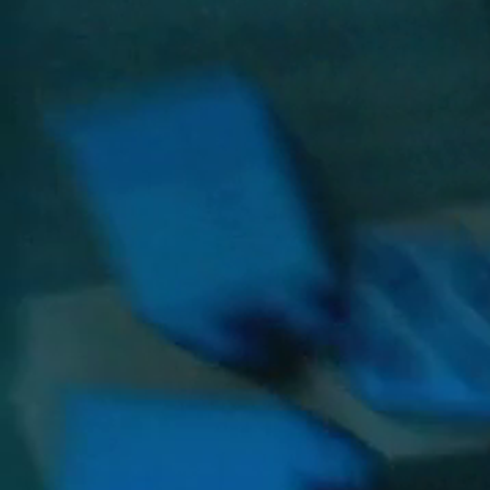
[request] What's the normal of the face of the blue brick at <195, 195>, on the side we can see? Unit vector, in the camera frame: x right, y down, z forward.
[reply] x=-0.29, y=-0.23, z=-0.93
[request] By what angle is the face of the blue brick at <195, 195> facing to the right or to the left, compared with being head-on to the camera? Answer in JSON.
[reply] {"direction": "left", "degrees": 19}
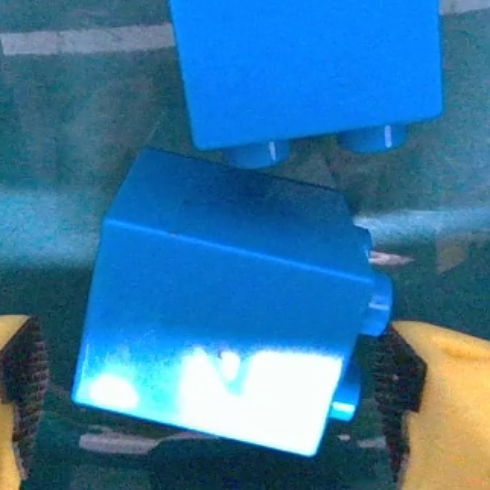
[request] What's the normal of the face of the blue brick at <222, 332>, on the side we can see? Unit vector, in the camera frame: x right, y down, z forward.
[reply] x=-0.02, y=0.44, z=-0.90
